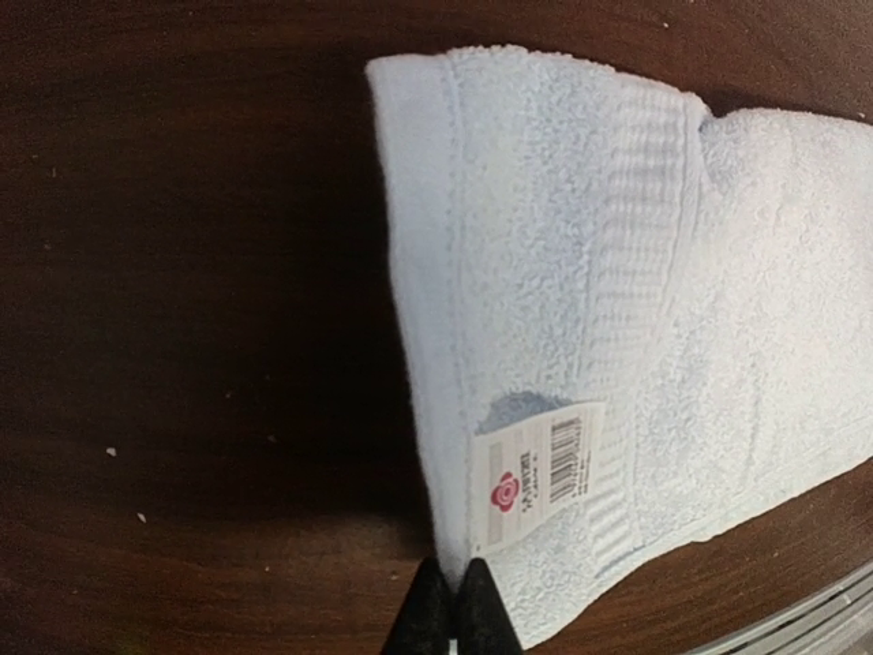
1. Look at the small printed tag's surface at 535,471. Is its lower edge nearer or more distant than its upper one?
more distant
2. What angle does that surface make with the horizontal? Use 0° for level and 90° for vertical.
10°
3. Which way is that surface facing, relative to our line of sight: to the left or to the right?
to the right
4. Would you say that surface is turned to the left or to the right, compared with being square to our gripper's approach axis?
to the right
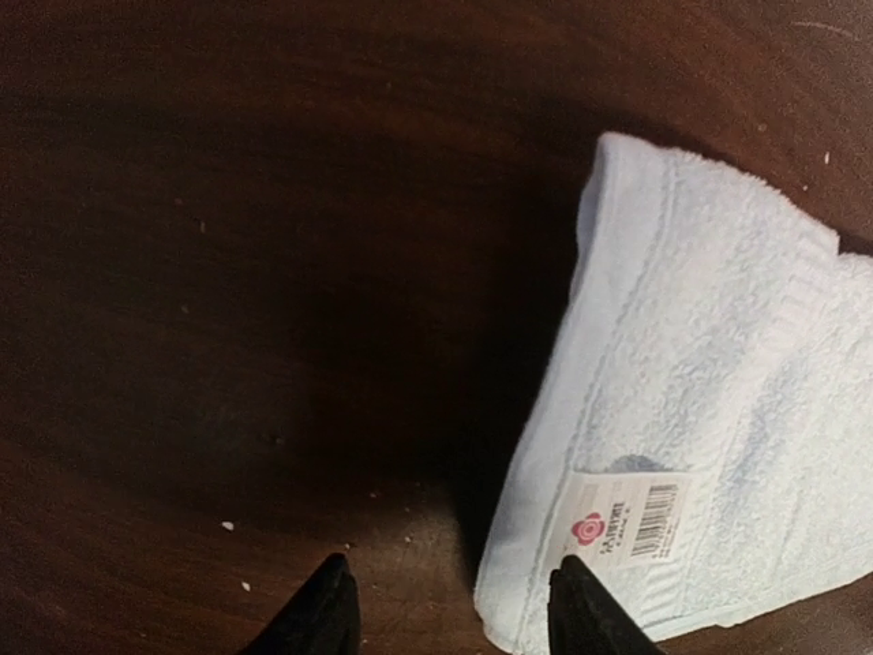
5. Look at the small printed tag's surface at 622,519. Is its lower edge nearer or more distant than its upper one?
more distant
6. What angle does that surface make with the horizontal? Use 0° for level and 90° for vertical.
5°
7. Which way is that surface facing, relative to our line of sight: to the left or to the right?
to the right
